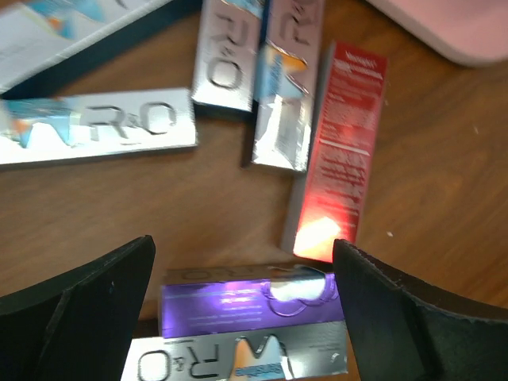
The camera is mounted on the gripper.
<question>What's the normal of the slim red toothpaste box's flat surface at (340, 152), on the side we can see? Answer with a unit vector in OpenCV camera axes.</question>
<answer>(0.20, -0.04, -0.98)</answer>
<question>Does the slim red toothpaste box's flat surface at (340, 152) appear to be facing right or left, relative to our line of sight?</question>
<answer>Right.</answer>
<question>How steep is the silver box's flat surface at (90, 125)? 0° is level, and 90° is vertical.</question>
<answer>0°.</answer>
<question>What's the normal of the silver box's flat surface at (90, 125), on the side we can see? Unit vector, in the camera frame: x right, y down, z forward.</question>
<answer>(0.20, -0.04, -0.98)</answer>
